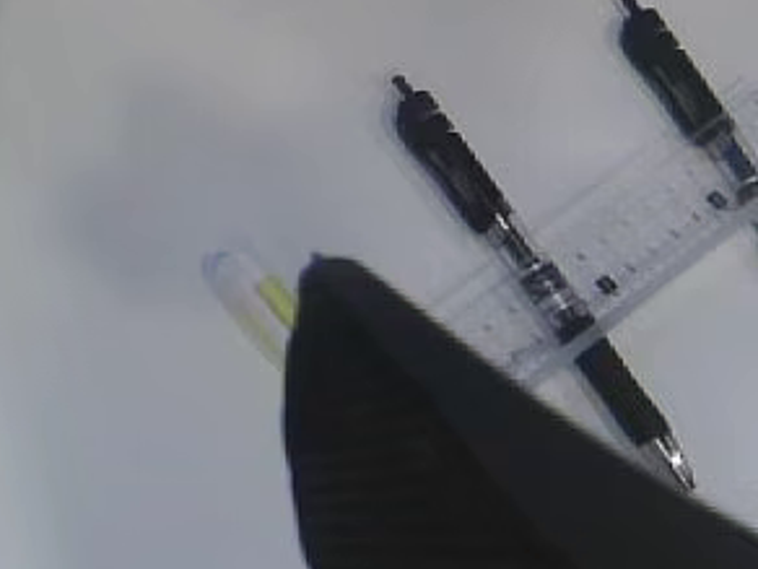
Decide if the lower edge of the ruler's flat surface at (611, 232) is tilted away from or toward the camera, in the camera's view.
Toward

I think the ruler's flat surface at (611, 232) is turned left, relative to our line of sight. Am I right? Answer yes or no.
No

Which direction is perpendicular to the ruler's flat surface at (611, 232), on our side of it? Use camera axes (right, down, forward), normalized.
x=0.14, y=-0.44, z=-0.89

